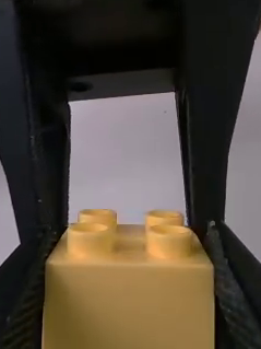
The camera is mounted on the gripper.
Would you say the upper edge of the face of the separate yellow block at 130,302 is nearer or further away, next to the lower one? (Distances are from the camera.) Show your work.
Normal (right, down, forward): [-0.01, 0.19, -0.98]
Result: nearer
